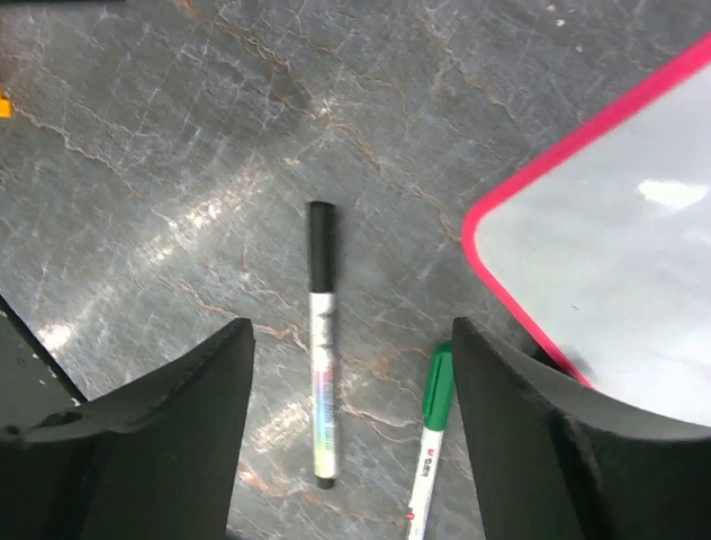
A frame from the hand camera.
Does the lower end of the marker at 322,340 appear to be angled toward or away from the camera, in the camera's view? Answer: Away.
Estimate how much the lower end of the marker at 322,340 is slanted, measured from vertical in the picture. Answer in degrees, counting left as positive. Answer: -1
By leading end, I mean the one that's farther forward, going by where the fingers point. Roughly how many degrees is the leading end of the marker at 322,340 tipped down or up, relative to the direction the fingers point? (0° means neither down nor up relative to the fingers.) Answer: Up by 50°.
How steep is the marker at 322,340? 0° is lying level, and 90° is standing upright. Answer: 1°.
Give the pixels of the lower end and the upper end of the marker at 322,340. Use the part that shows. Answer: 324,489 and 321,201
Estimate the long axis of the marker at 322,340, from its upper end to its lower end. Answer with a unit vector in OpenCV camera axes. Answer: x=0.00, y=0.98, z=0.18
